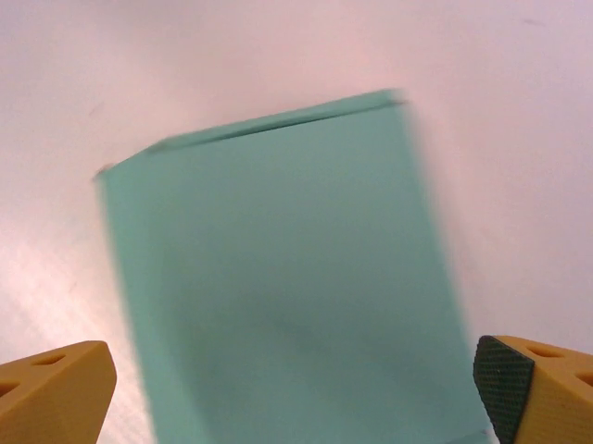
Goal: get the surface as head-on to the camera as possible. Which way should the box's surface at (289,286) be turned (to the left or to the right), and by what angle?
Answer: Turn it 5 degrees to the left
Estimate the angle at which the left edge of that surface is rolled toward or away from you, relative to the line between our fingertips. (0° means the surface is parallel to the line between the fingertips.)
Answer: 7 degrees toward me
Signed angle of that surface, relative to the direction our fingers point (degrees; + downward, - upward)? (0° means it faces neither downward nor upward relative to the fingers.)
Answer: -31
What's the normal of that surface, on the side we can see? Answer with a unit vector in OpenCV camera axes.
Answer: x=0.11, y=-0.09, z=-0.99
